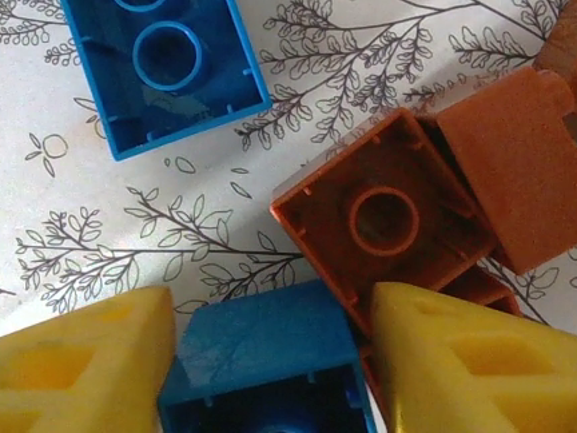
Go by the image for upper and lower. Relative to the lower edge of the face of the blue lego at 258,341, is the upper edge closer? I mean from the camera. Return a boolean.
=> false
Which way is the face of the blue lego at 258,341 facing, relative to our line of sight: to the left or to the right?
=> to the left
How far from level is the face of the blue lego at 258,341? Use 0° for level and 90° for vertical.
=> 87°
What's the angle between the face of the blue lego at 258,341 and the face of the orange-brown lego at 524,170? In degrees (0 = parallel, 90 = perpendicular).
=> 87°
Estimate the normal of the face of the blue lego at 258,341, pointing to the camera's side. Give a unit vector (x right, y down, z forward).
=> (-0.23, -0.96, -0.14)
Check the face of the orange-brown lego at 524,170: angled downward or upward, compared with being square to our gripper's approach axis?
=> upward
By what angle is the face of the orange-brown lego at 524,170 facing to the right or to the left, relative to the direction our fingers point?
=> 1° to the left
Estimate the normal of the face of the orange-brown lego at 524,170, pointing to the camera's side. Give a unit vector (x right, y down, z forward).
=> (0.02, 0.19, -0.98)
